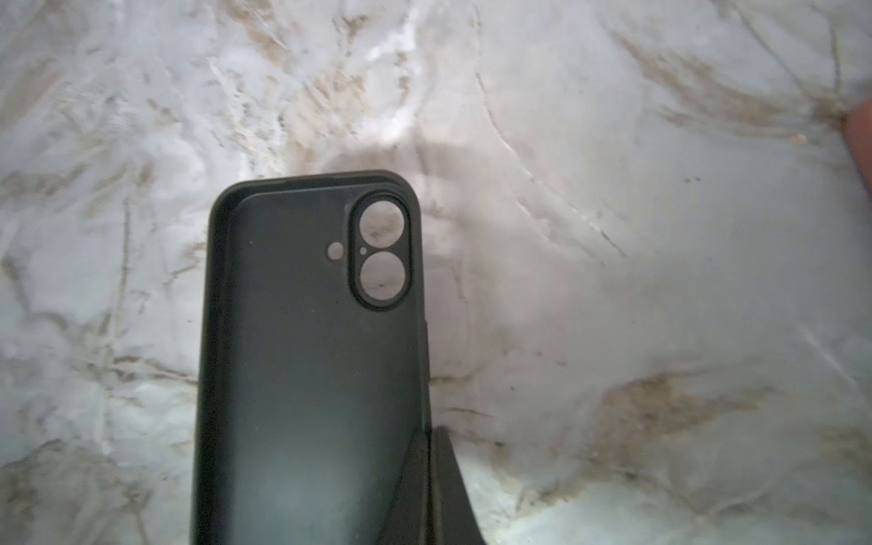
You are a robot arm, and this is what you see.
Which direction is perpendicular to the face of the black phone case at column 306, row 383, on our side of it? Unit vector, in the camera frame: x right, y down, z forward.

x=-0.05, y=-0.13, z=-0.99

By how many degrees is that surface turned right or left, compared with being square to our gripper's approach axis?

left by 5 degrees

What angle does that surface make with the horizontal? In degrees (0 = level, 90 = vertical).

6 degrees

